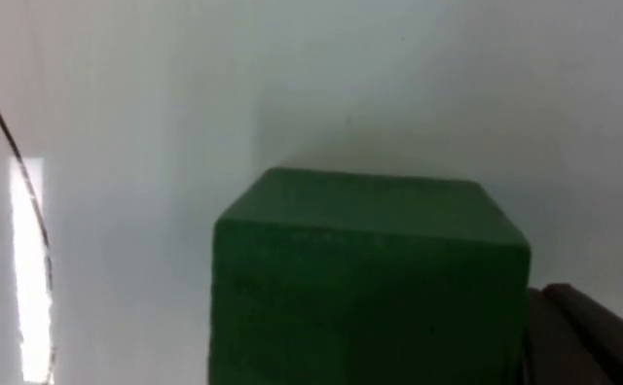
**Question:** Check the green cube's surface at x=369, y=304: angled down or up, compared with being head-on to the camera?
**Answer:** Down

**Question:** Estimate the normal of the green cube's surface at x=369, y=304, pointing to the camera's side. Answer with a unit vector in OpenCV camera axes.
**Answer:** [-0.13, 0.12, -0.98]

